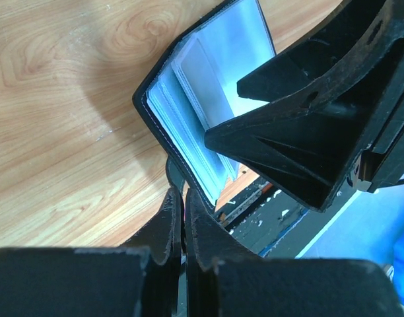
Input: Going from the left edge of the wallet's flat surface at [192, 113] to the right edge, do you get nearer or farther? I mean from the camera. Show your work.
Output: Normal (right, down, forward): [0.82, -0.05, -0.57]
Result: farther
